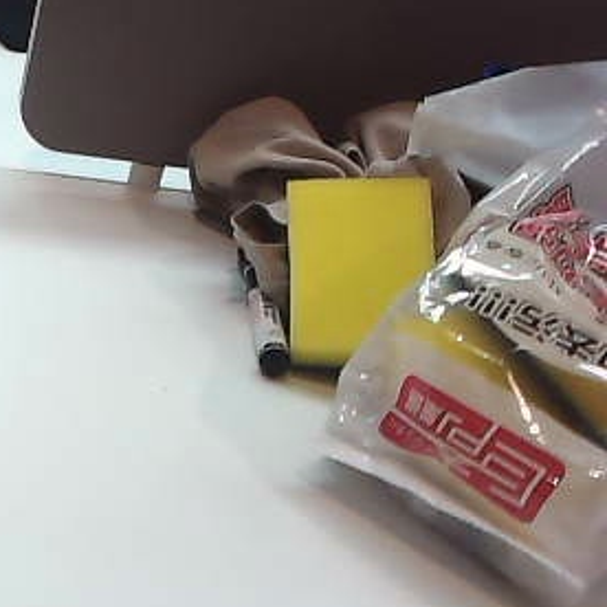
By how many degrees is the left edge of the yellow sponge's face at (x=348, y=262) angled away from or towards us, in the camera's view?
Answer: 6° towards us.
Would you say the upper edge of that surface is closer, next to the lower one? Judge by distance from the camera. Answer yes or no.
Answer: No.
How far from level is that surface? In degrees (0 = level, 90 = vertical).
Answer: 44°.
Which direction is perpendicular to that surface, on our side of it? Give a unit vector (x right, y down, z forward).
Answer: (0.06, -0.39, -0.92)
